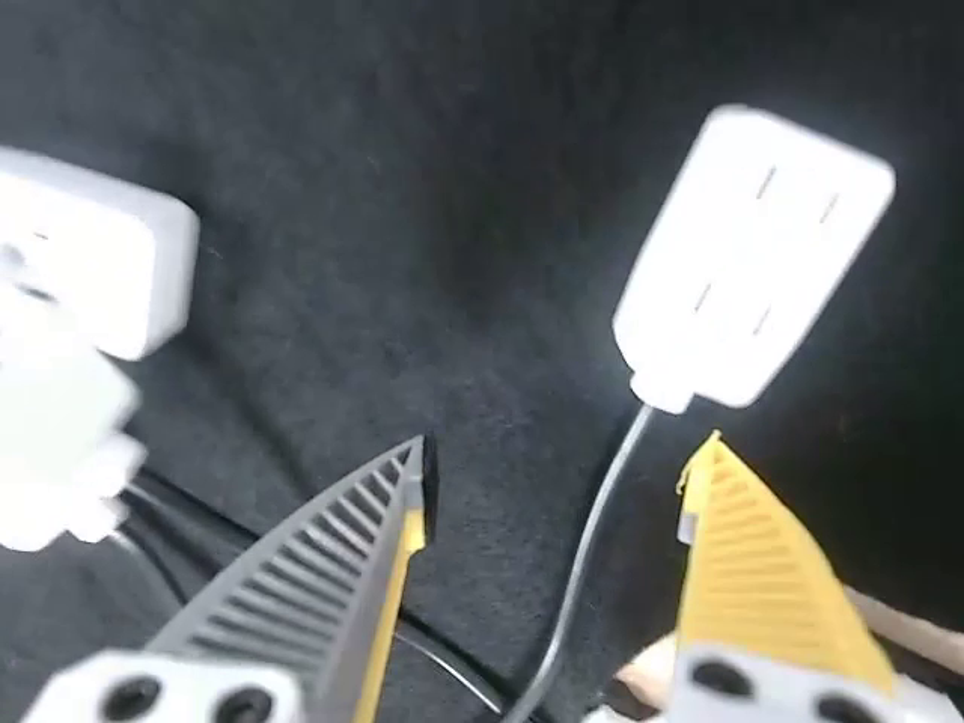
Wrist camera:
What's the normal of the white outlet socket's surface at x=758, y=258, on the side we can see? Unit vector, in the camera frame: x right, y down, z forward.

[-0.14, 0.38, -0.91]

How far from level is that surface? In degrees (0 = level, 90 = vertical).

6°

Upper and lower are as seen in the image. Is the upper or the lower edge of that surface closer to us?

upper

